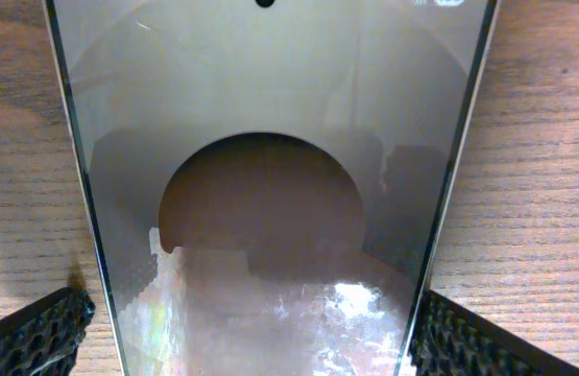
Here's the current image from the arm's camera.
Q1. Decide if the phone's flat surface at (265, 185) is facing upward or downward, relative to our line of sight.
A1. down

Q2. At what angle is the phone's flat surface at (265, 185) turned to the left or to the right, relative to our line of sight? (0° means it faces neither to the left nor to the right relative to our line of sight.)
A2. right by 3 degrees

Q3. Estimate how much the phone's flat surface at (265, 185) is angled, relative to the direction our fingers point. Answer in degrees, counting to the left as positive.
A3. 0

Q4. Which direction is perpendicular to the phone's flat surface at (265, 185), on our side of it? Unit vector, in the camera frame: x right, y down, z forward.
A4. [0.10, 0.40, -0.91]

